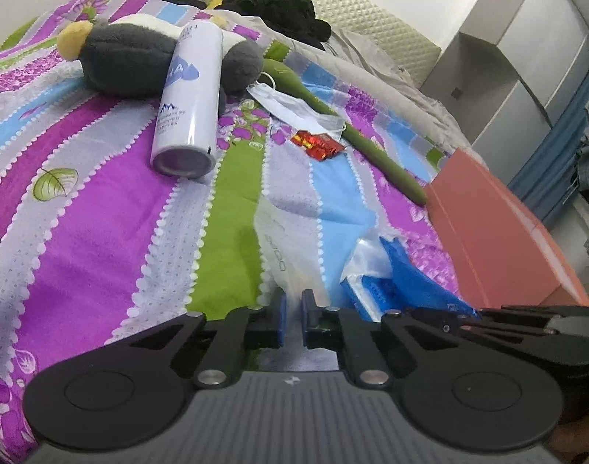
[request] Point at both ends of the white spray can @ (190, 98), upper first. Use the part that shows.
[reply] (206, 20) and (181, 177)
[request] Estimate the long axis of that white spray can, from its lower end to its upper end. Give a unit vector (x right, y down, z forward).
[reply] (-0.10, -0.96, 0.25)
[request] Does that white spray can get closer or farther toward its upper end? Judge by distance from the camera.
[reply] Farther
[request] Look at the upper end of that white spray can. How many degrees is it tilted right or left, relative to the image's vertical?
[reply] 9° right
